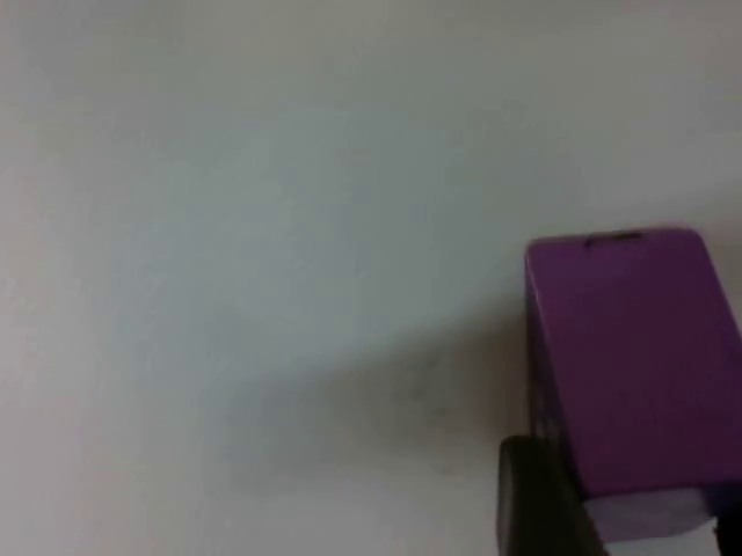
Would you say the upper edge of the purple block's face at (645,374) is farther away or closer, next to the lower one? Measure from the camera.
farther away
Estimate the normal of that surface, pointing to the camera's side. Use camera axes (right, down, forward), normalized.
(-0.08, -0.55, -0.83)
